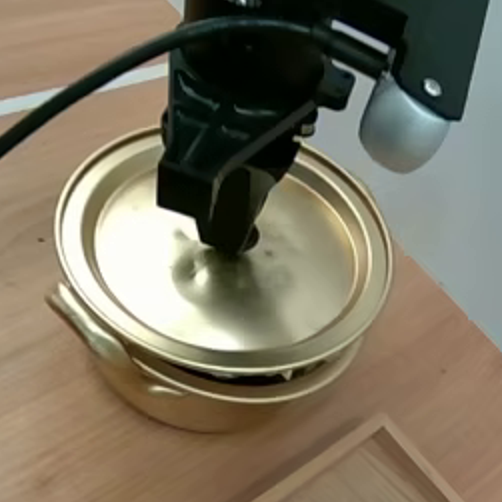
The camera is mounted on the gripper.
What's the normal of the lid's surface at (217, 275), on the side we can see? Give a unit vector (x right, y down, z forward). (0.26, -0.64, -0.73)
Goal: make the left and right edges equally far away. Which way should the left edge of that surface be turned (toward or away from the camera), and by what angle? turn it 16 deg away from the camera
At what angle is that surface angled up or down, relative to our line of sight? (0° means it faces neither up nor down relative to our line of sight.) 39 deg up
